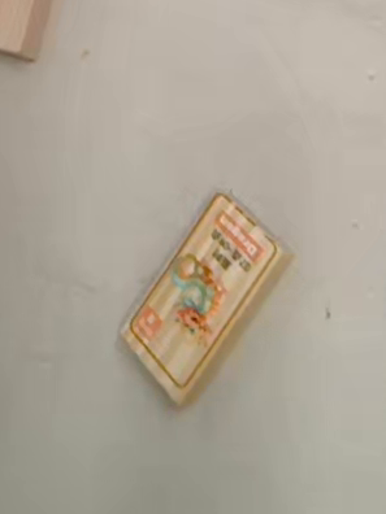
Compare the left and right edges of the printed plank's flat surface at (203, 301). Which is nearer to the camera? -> Right
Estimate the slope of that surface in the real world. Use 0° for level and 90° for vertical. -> 0°
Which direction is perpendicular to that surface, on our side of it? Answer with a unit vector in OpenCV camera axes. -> (-0.37, -0.05, -0.93)
